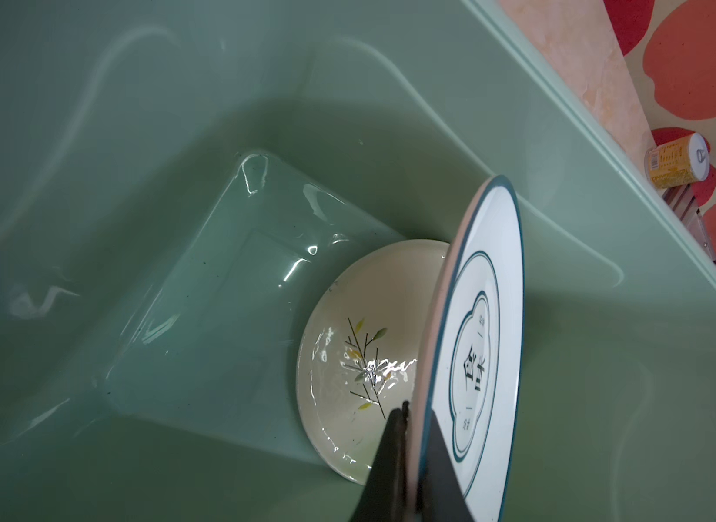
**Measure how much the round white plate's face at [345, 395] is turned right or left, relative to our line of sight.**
right by 12 degrees

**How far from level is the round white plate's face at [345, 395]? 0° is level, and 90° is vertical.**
4 degrees

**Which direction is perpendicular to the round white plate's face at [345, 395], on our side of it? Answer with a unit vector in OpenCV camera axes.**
[0.22, -0.02, -0.97]

